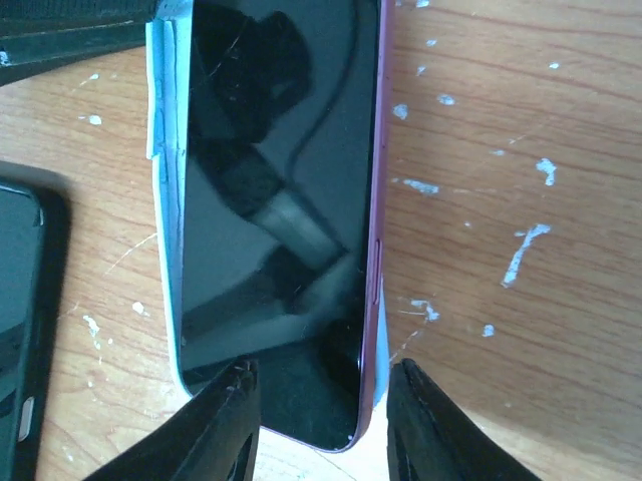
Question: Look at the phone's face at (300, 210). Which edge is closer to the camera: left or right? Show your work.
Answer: Normal (right, down, forward): [-0.39, 0.01, -0.92]
Result: The right edge

